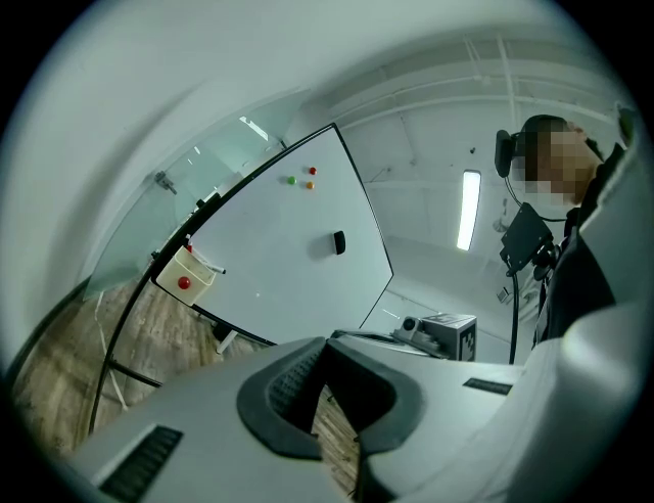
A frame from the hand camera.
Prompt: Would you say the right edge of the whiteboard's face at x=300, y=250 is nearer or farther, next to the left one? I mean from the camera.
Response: Farther.

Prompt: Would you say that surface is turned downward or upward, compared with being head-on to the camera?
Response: Downward.

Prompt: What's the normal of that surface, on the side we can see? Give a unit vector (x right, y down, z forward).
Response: [0.64, 0.21, -0.74]

